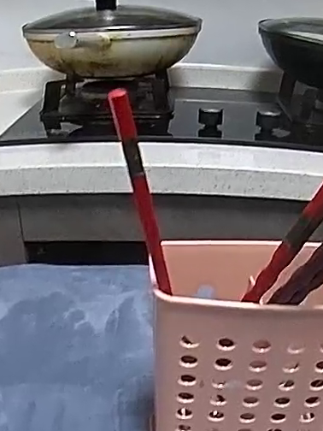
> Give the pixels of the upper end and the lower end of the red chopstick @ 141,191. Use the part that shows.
115,88 and 166,295
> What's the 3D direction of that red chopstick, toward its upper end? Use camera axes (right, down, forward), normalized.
x=-0.18, y=-0.83, z=-0.53
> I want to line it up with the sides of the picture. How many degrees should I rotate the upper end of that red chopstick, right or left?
Turn it right by 14°
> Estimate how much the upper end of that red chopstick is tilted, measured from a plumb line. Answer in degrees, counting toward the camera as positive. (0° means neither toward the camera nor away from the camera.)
7
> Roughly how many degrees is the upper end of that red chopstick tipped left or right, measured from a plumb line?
Left by 11°
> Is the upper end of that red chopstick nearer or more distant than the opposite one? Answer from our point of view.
Nearer
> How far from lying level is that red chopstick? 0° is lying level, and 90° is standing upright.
77°
